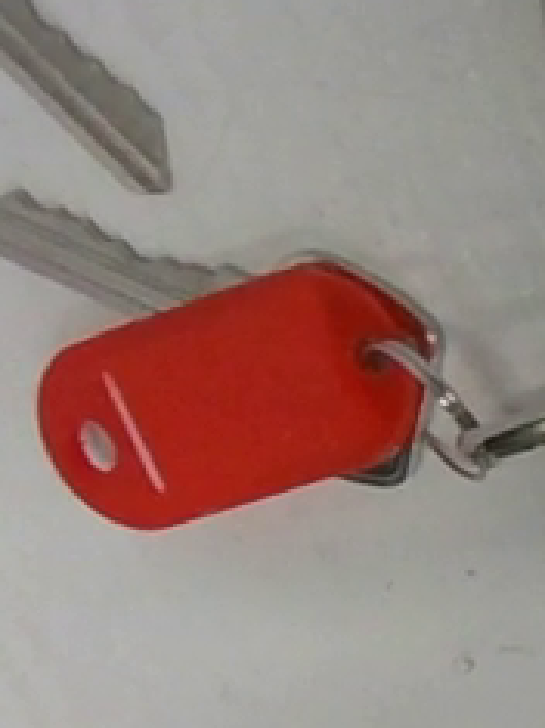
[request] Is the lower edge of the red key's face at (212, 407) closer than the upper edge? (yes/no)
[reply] No
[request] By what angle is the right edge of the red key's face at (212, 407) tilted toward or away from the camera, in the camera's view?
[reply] 39 degrees toward the camera
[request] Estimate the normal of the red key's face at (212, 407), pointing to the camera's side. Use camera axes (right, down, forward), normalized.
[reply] x=-0.59, y=0.23, z=-0.77
